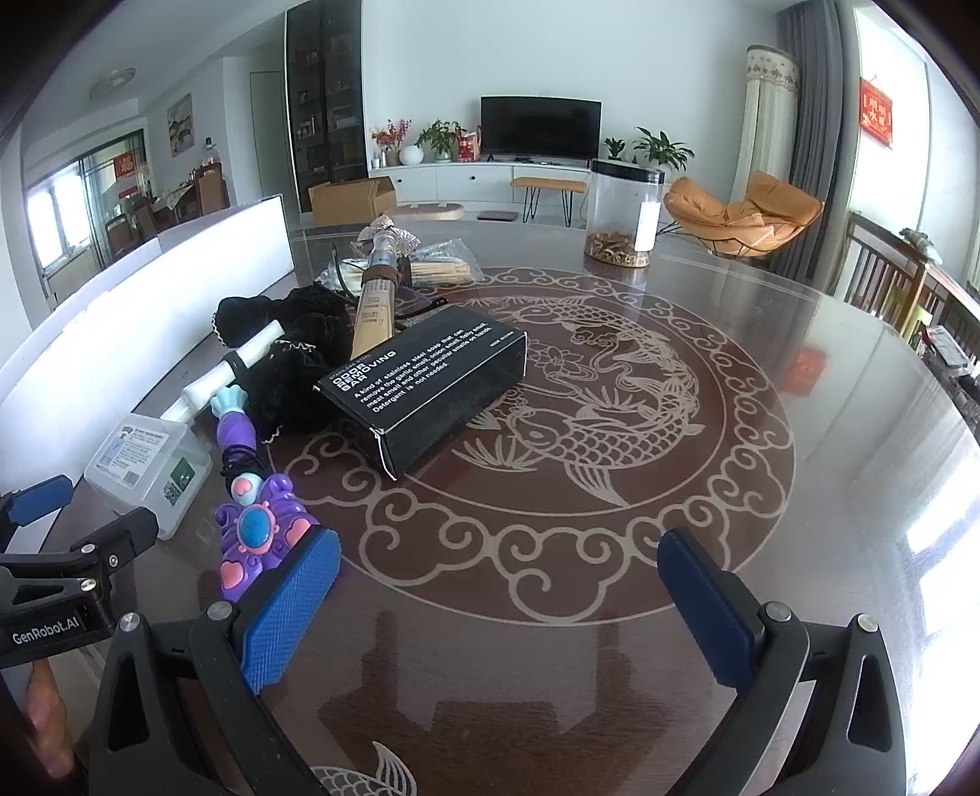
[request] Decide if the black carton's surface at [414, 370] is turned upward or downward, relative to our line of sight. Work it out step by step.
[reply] Normal (right, down, forward): [0.00, -0.75, -0.66]
Result: upward
